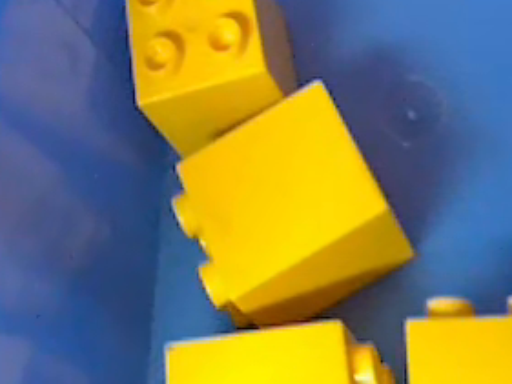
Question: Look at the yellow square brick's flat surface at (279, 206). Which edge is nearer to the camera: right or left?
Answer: Right

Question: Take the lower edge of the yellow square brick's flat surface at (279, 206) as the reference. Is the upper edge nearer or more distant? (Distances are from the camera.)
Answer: More distant

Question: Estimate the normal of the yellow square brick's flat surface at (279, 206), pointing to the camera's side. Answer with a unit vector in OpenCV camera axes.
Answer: x=-0.26, y=-0.26, z=-0.93

